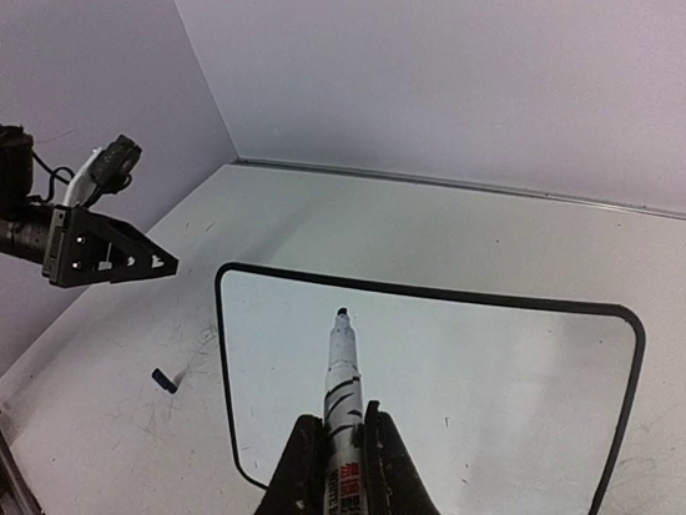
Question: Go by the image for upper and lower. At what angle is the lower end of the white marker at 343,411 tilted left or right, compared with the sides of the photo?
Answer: right by 1°

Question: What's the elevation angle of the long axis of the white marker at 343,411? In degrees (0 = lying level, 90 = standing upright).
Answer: 16°

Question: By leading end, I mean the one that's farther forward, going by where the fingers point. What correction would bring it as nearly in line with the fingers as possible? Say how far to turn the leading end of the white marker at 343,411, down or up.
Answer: turn it up by 7°

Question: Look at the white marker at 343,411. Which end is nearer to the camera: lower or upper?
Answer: lower

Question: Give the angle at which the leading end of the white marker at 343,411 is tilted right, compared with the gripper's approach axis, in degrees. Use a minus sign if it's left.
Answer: 0

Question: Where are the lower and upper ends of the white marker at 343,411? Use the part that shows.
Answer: 344,514 and 341,308

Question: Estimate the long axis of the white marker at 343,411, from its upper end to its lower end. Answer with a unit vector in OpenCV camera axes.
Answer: x=0.01, y=0.42, z=-0.91

